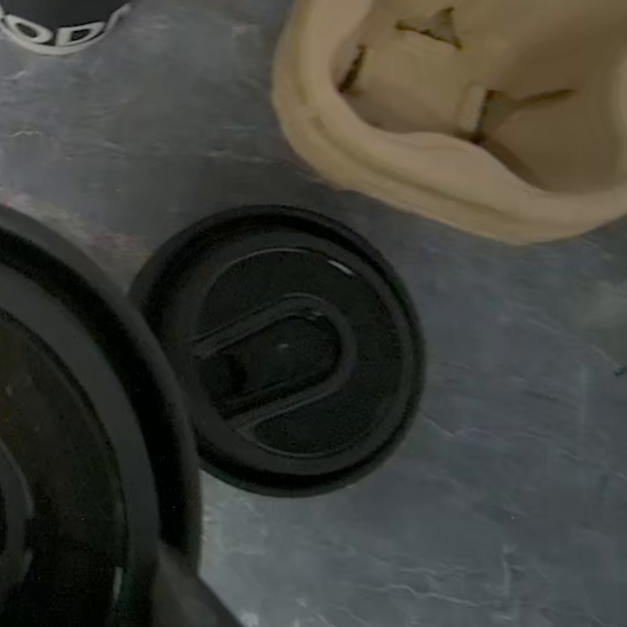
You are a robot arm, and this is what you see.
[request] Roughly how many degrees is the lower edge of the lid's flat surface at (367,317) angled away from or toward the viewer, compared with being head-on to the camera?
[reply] toward by 1 deg
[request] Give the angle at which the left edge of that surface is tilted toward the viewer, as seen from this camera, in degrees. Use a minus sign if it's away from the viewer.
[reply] 23
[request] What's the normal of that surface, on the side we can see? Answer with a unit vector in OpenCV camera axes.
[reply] (0.34, -0.02, -0.94)
